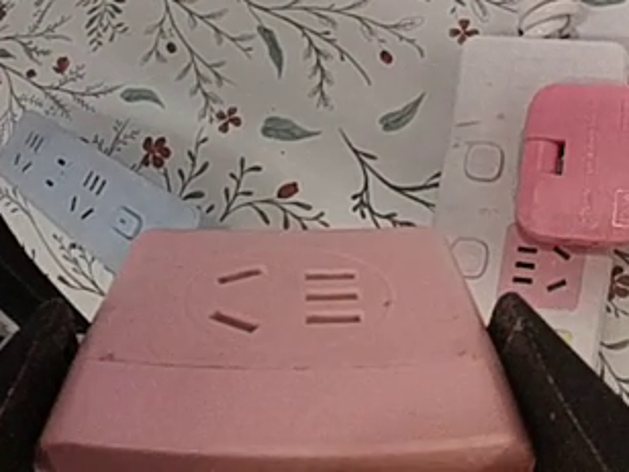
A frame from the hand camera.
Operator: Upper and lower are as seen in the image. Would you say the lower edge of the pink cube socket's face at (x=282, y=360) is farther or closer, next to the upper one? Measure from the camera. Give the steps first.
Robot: Normal (right, down, forward): [-0.01, -0.89, -0.45]
Result: closer
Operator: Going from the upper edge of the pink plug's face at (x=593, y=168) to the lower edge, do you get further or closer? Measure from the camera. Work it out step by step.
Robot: Normal (right, down, forward): [-0.35, -0.20, -0.91]
Result: closer
